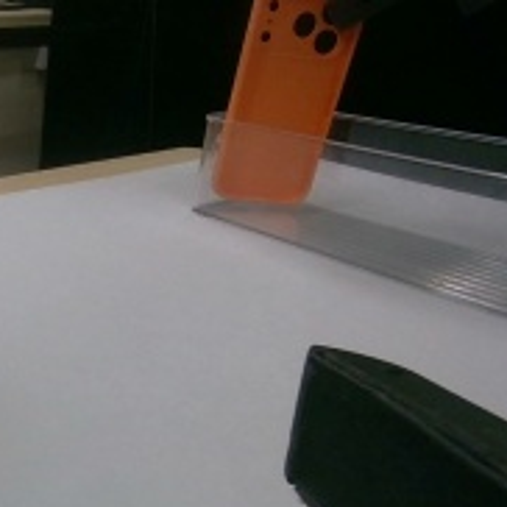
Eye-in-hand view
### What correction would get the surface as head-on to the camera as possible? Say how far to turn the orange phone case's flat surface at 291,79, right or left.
turn it left by 11°

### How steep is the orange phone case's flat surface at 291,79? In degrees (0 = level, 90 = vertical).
83°

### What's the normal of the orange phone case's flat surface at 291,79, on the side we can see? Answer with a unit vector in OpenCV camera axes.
x=0.15, y=0.27, z=-0.95

